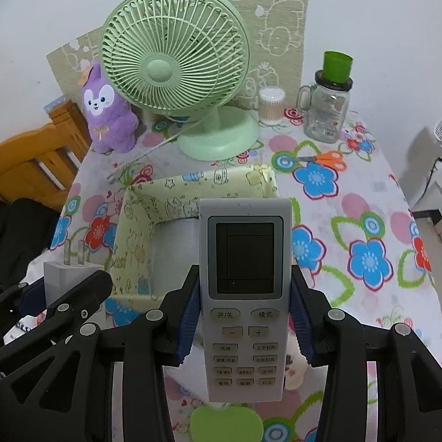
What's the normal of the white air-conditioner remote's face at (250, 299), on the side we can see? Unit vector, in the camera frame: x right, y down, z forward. [-0.10, -0.01, -1.00]
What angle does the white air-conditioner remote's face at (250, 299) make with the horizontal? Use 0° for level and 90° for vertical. 29°
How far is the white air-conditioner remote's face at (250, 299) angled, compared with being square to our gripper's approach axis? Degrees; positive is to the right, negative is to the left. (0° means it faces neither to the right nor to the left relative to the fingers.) 0
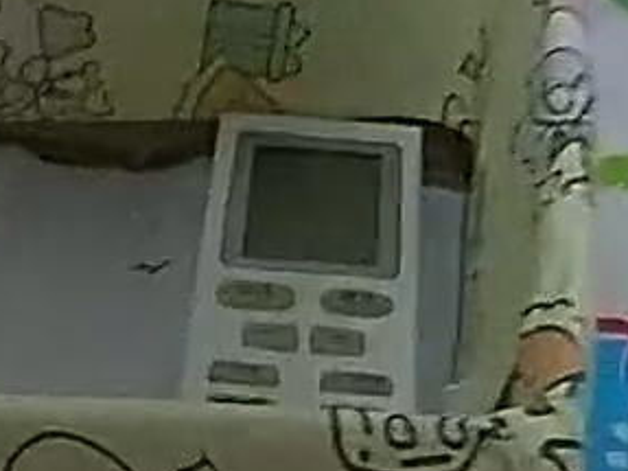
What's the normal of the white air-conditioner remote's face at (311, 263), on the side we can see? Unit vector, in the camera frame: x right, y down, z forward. [0.04, -0.71, -0.70]
